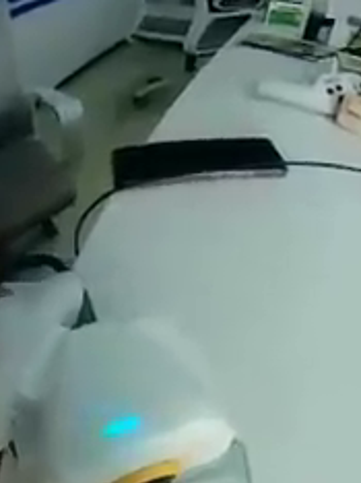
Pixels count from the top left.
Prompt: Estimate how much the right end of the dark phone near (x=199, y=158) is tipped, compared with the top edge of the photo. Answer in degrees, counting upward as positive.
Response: 5

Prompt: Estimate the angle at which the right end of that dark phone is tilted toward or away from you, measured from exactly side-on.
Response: 12 deg away

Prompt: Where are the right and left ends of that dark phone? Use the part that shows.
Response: (x=285, y=155) and (x=113, y=169)

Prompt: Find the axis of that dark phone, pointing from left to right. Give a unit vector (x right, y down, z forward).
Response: [0.98, -0.13, 0.16]

